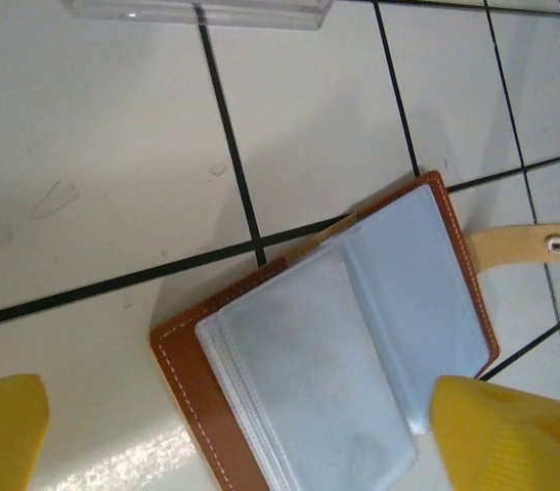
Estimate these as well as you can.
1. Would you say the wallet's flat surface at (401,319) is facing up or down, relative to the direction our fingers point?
up
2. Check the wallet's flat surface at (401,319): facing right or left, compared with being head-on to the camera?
right
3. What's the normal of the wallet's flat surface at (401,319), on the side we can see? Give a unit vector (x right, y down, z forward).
x=0.60, y=-0.12, z=-0.79
